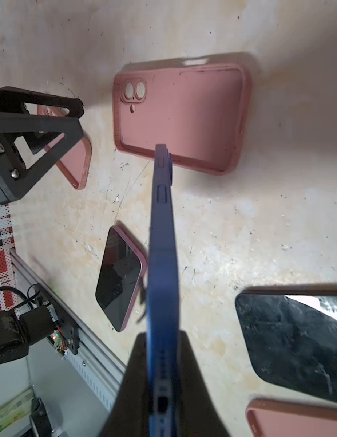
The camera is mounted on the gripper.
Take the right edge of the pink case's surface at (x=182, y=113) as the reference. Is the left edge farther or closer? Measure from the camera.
Farther
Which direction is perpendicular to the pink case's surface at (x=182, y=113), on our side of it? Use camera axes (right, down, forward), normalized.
[-0.67, 0.21, -0.71]
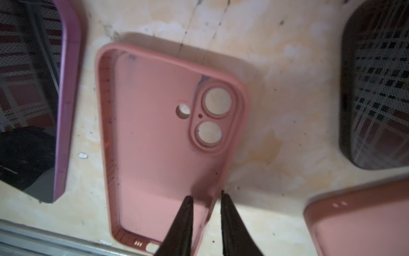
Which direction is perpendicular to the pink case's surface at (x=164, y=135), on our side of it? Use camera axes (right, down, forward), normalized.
[-0.15, 0.40, -0.91]
